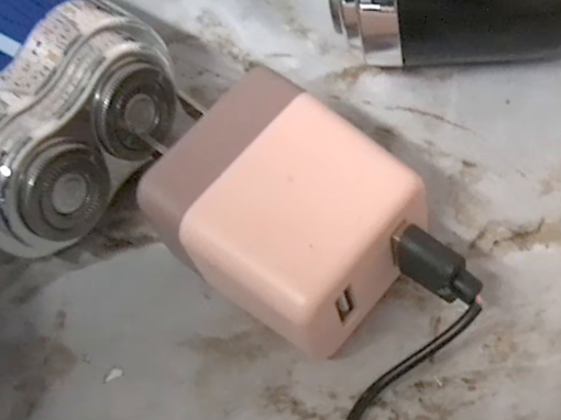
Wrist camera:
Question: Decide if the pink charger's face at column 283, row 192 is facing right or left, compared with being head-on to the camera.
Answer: Left

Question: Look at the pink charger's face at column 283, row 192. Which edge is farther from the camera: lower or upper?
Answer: Upper

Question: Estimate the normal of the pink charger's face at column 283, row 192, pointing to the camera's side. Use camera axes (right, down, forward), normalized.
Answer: (-0.19, -0.51, -0.84)

